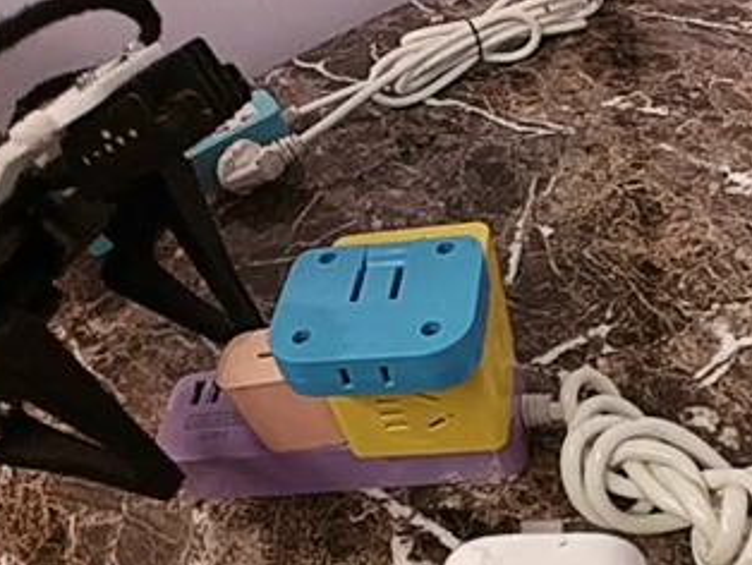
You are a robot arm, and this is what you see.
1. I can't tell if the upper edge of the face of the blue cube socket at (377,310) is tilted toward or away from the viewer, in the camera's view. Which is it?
Away from the viewer
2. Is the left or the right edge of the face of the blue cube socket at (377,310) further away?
The left edge
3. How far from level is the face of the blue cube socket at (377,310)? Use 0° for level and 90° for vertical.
2 degrees
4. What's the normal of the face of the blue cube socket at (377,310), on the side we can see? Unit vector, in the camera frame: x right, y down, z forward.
(-0.26, -0.72, -0.64)
